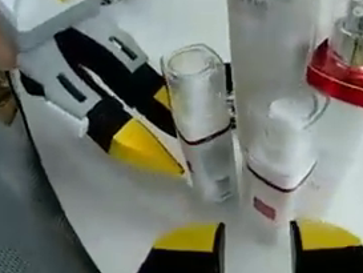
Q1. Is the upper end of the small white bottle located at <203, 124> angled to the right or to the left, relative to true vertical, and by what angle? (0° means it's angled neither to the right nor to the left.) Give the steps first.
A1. Ends: upper <193, 44>; lower <216, 203>
Axis, lower to upper (right, down, forward): (-0.16, -0.70, -0.69)
Up: (-0.19, -0.65, -0.74)
Result: 2° right

